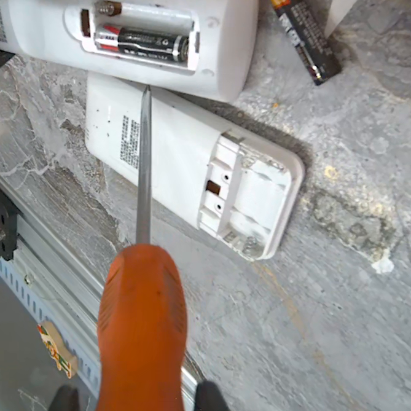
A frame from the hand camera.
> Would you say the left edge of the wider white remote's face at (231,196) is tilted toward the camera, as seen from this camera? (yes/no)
No
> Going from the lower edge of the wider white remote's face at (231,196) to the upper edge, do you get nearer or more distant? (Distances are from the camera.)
Nearer
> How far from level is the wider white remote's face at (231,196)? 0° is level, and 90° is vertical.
10°
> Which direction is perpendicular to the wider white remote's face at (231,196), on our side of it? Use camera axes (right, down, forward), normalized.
[-0.45, 0.46, -0.77]
